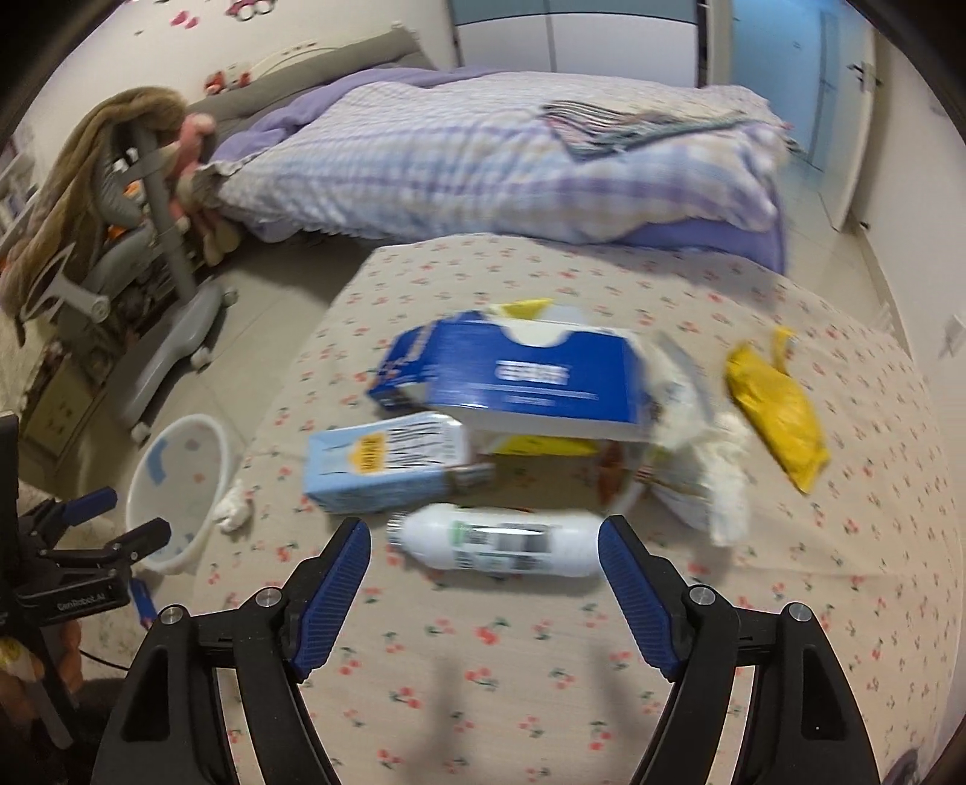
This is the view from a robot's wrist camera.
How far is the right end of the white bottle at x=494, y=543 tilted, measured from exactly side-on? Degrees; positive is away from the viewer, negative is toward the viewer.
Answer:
-7
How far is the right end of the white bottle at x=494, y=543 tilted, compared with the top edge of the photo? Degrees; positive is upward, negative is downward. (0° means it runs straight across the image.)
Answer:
-4
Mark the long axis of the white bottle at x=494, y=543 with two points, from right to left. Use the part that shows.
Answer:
x=604, y=547 and x=386, y=532
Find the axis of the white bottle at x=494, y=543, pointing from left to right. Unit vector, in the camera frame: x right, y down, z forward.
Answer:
[0.99, 0.02, -0.16]
